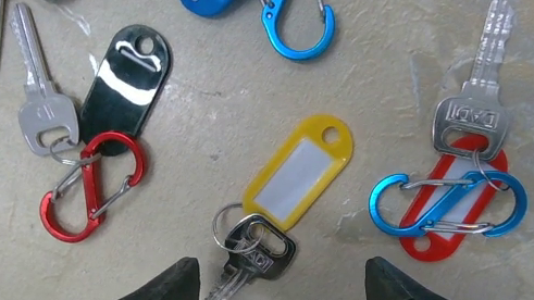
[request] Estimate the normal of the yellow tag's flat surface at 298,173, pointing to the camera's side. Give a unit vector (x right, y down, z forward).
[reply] x=-0.12, y=0.08, z=-0.99
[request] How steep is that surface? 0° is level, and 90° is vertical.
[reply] 1 deg.
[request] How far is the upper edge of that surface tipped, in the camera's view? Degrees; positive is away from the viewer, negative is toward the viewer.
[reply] -7
